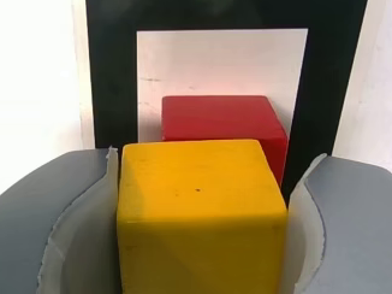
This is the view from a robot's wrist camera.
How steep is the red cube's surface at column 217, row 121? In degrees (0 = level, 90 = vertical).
90°
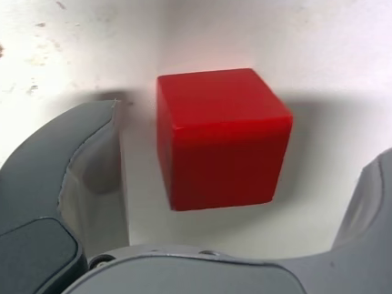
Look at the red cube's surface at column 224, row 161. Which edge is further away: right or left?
Right
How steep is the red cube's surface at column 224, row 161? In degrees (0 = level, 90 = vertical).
2°
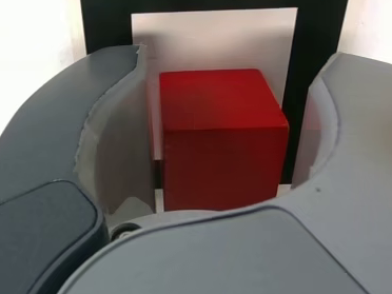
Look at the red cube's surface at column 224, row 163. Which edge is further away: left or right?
Right
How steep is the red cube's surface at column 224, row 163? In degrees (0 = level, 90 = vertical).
5°
